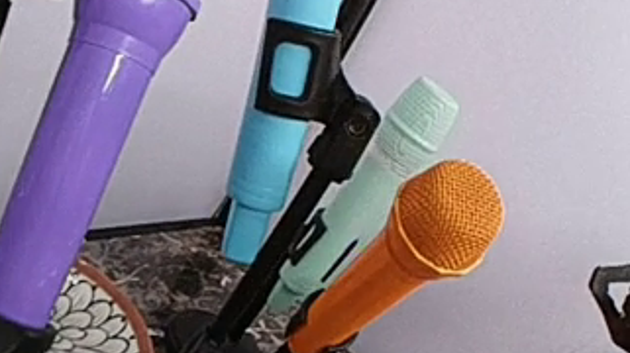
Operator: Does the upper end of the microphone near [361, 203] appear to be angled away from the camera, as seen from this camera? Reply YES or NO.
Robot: NO
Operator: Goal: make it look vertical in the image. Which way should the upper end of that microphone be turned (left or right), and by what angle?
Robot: turn it left by 37°
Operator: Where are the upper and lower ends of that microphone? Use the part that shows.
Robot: [443, 89] and [276, 314]
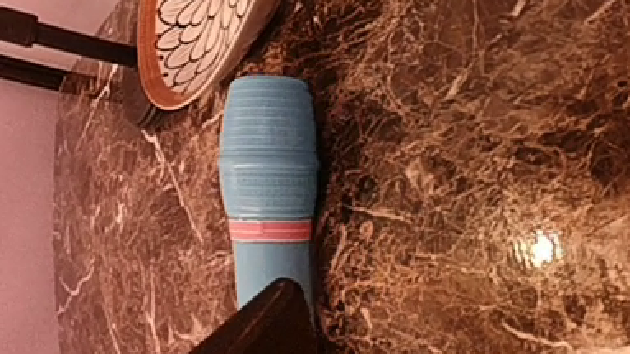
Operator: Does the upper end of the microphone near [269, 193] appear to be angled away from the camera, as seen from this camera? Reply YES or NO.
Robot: NO
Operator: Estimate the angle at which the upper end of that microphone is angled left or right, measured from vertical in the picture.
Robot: 0°
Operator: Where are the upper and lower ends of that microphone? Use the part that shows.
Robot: [273, 77] and [272, 310]
